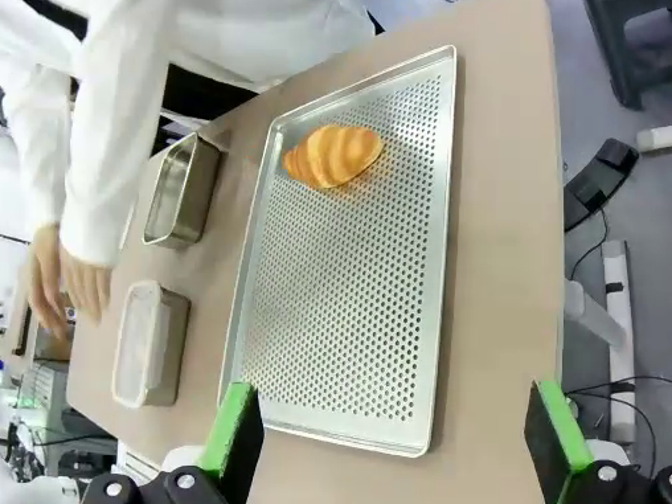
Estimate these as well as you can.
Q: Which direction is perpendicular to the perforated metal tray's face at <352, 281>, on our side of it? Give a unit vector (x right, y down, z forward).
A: x=-0.68, y=-0.30, z=-0.67
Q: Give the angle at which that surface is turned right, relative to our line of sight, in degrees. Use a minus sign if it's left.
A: -43
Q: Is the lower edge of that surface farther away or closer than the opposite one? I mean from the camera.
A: closer
